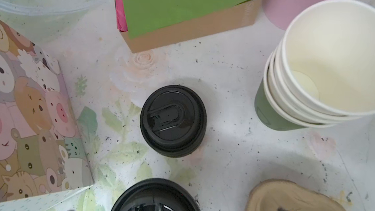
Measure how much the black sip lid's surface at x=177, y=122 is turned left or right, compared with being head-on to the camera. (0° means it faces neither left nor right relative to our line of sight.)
Left by 10°.
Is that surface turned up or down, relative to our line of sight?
Up.
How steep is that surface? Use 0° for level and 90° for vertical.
6°.
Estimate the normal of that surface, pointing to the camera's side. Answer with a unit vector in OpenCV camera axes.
x=-0.12, y=-0.33, z=-0.93
